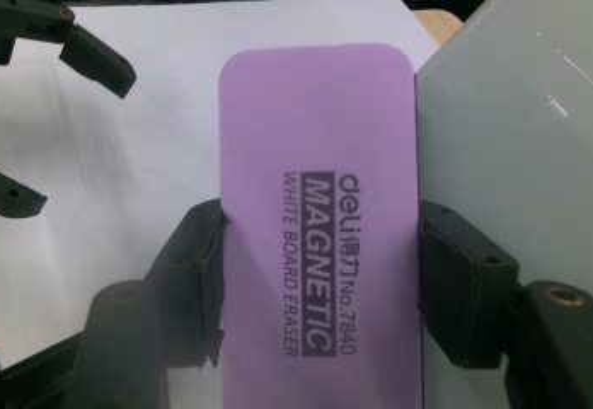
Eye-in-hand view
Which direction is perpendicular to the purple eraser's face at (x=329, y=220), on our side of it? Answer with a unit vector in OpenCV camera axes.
[-0.08, 0.03, -1.00]
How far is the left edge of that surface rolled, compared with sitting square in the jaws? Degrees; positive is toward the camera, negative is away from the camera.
-7
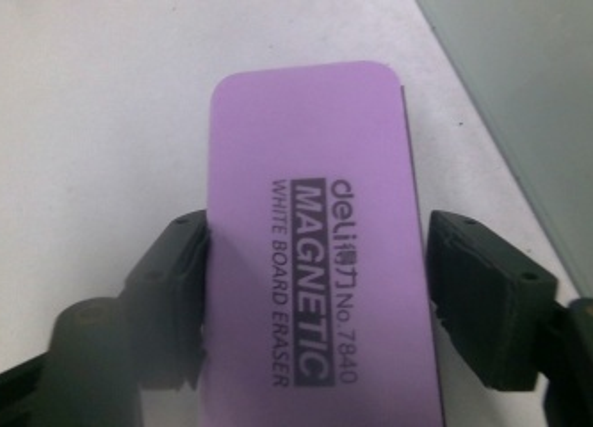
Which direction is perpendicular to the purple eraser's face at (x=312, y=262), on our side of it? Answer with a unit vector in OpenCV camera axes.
[-0.09, -0.28, -0.96]
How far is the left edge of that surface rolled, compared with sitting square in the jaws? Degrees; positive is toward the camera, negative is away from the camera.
-7
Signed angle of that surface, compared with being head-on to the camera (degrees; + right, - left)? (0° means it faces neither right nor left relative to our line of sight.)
-3
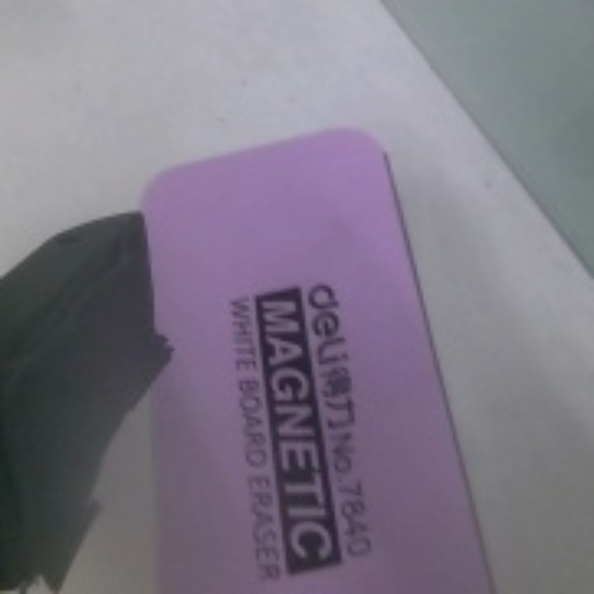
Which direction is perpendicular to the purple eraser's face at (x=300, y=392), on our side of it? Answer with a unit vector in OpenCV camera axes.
[-0.20, -0.37, -0.91]
